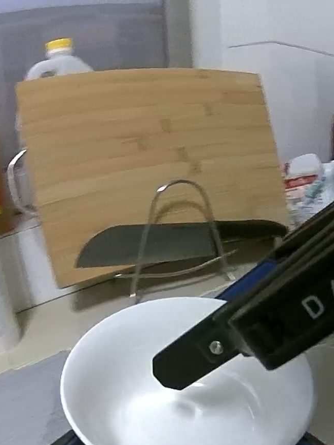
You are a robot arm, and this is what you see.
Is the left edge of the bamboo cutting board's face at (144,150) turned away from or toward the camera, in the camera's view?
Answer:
toward
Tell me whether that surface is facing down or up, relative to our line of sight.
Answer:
up
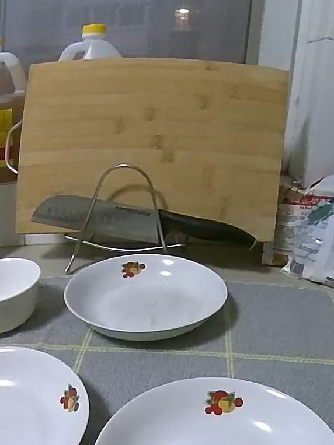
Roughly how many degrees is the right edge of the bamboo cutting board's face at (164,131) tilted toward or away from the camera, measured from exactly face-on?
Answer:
3 degrees toward
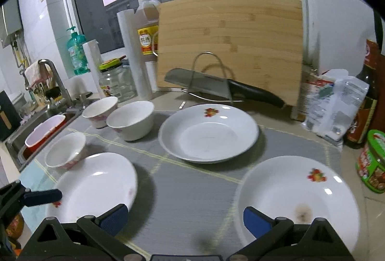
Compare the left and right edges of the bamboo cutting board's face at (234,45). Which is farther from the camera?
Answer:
left
